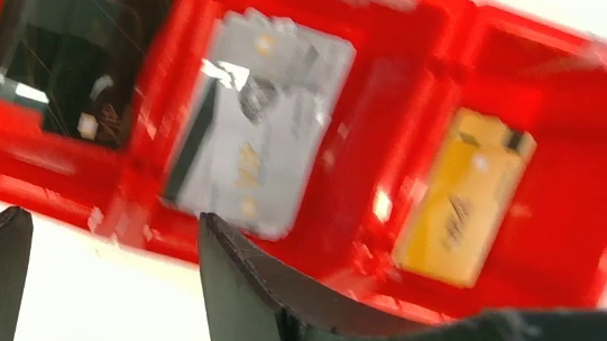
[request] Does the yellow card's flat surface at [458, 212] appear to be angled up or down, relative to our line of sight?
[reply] Down.
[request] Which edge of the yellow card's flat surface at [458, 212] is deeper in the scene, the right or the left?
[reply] Right.
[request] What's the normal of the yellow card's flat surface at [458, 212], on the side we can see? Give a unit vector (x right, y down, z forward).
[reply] x=0.33, y=0.17, z=-0.93
